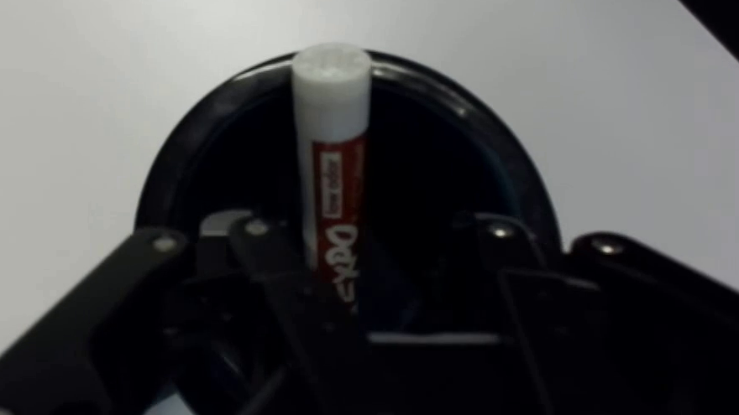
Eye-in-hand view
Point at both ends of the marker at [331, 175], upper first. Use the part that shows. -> [329, 43] and [334, 310]
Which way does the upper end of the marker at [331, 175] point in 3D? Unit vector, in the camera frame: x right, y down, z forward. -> [0.03, -0.76, -0.65]
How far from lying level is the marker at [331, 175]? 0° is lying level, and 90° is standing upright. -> 46°
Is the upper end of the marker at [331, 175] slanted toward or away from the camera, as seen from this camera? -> toward
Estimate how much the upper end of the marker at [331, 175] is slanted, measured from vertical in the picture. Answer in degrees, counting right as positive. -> -1
